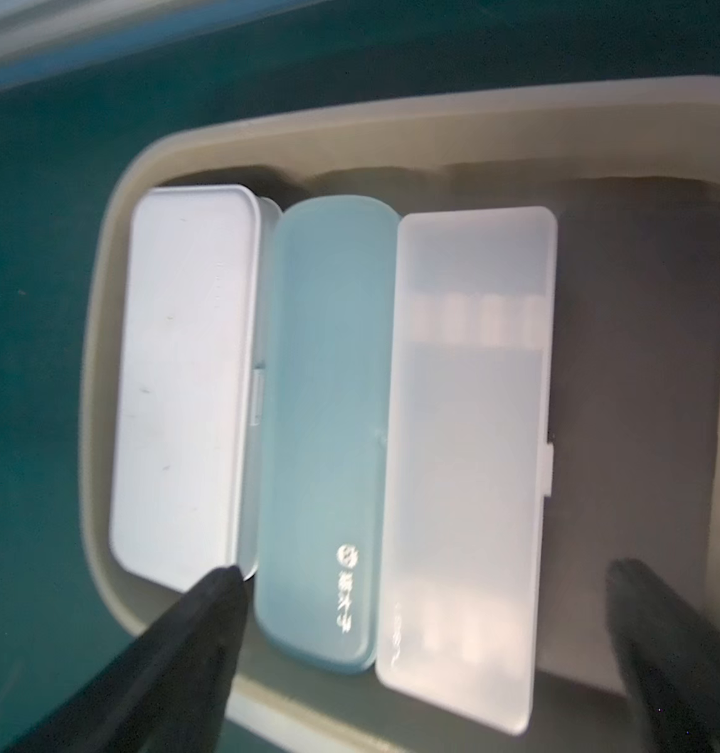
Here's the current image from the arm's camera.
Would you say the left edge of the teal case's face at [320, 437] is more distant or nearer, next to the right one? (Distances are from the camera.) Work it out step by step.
Normal (right, down, forward): [-0.43, 0.01, -0.90]
Result: more distant
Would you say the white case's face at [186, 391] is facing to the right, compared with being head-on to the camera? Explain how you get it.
Normal (right, down, forward): [-0.43, 0.01, -0.90]
Result: no
